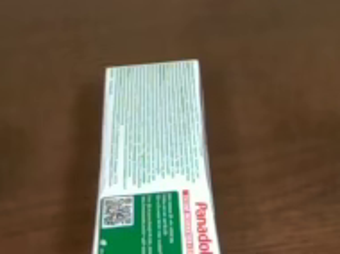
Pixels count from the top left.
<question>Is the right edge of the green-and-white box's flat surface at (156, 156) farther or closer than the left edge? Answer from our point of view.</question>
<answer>Closer.</answer>
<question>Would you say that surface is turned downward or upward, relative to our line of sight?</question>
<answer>Up.</answer>
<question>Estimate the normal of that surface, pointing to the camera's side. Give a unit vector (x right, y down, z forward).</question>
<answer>x=-0.14, y=-0.68, z=-0.72</answer>
